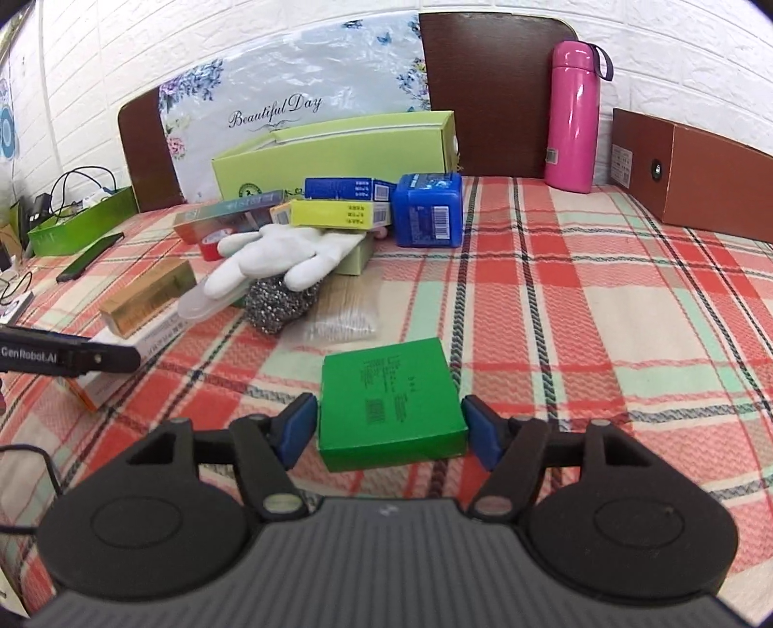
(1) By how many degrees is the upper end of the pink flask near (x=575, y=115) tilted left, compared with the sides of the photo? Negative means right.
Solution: -7
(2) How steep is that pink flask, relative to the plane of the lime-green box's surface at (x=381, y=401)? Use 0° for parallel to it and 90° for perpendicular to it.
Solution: 75°.
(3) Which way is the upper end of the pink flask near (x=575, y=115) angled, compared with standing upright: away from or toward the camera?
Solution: Away from the camera.
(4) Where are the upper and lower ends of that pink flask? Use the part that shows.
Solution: (x=581, y=41) and (x=563, y=189)
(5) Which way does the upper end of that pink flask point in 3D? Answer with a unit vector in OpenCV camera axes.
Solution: x=0.09, y=-0.87, z=-0.48
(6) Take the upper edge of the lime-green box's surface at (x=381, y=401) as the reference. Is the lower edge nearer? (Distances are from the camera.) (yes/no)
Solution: Yes.
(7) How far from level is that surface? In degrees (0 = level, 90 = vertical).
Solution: 4°.
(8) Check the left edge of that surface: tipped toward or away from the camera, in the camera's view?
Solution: Away from the camera.
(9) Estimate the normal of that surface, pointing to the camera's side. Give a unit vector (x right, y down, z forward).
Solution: x=-0.15, y=-0.82, z=-0.56
